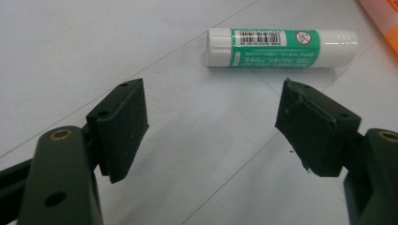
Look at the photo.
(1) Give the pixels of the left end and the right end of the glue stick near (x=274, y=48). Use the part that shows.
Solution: (x=207, y=49) and (x=357, y=47)
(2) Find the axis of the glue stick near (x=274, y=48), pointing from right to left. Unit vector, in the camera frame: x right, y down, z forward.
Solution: (-1.00, 0.02, -0.03)
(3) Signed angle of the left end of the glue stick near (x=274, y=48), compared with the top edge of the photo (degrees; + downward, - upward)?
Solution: 1
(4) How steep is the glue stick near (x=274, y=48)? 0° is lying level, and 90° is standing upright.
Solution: 1 deg.
